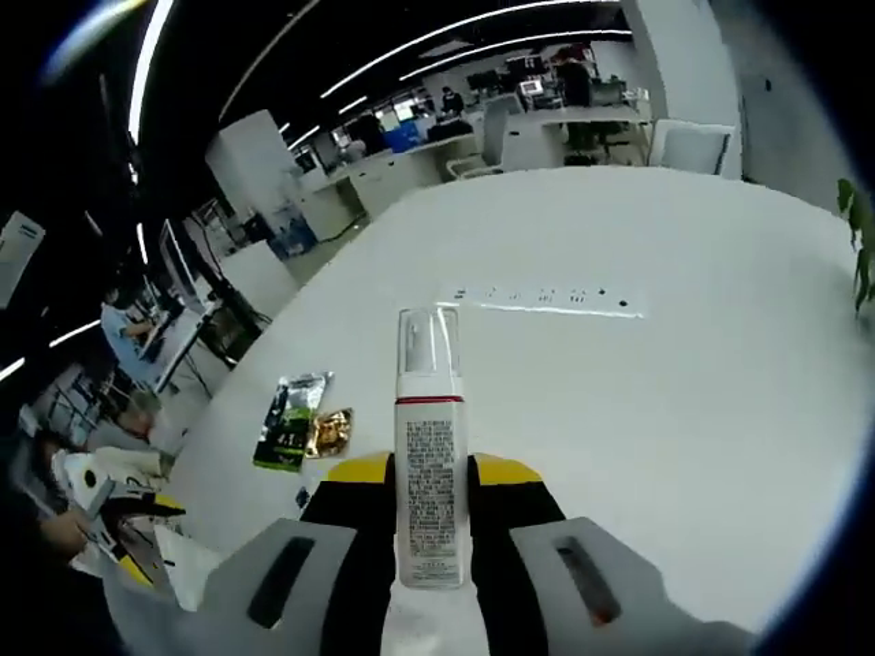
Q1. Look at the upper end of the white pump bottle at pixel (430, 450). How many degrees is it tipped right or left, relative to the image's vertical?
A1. 1° left

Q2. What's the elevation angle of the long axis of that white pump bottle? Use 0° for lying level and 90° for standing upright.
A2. 26°

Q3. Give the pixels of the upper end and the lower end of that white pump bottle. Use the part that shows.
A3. (428, 306) and (433, 589)

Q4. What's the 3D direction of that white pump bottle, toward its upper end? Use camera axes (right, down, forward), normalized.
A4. [-0.02, -0.94, 0.35]

